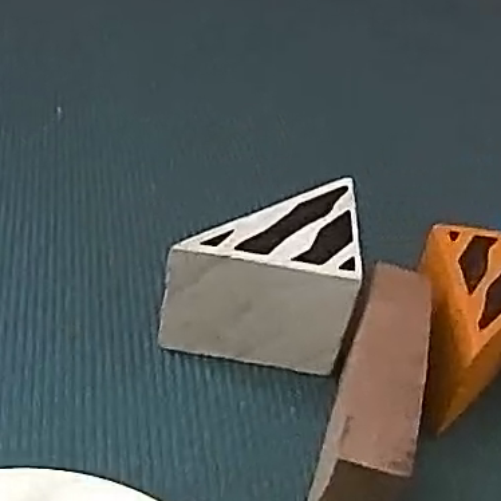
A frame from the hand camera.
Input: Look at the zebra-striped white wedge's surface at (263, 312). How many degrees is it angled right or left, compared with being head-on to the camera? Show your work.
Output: Normal (right, down, forward): x=-0.10, y=0.55, z=-0.83
Result: Left by 7°.
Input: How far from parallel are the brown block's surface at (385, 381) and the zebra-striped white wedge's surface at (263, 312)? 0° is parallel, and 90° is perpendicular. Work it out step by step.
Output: Normal (right, down, forward): x=0.14, y=-0.78, z=-0.61
Other normal: x=-0.10, y=0.55, z=-0.83
Result: 87°.
